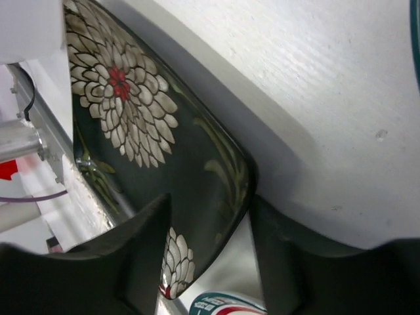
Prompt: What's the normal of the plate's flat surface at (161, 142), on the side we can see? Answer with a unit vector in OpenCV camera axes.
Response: x=-0.69, y=0.34, z=-0.64

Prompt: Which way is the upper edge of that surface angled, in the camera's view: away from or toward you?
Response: toward

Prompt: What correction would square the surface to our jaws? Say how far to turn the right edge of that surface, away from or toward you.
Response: turn it 44 degrees away from me

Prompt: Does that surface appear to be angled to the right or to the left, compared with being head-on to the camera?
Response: left

